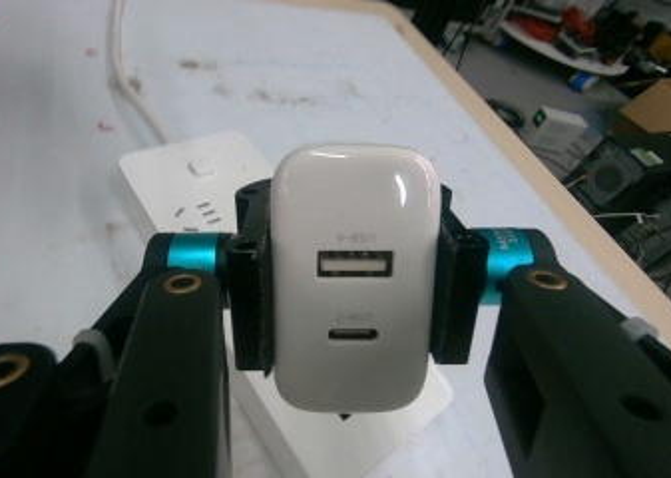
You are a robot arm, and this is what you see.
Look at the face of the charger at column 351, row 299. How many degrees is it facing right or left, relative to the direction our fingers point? Left by 1°
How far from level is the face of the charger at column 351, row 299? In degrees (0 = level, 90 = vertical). 57°
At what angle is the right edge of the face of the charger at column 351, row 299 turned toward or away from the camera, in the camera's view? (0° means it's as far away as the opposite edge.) Away by 6°
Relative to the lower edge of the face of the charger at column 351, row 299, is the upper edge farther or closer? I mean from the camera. Closer
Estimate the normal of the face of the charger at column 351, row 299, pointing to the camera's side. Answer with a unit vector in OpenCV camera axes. x=0.06, y=0.28, z=-0.96
